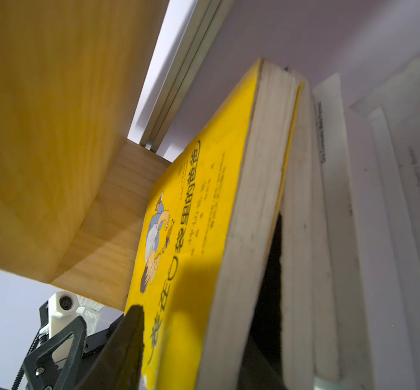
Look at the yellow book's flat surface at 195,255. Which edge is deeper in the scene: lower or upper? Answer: upper
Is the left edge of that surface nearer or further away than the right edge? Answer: further away
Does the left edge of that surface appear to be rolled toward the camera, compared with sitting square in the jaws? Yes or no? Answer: no
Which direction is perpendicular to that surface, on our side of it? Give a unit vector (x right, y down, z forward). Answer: (-0.88, -0.33, -0.33)
